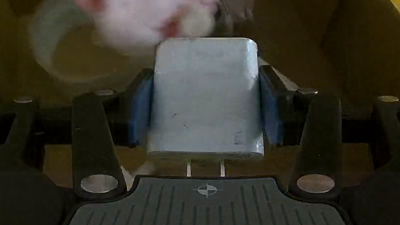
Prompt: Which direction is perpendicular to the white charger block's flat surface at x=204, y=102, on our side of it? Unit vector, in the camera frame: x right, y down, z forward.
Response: [-0.09, -0.27, -0.96]

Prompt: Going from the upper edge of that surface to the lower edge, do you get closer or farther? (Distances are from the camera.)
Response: Closer.

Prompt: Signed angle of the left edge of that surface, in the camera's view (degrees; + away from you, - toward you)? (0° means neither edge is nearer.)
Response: 5

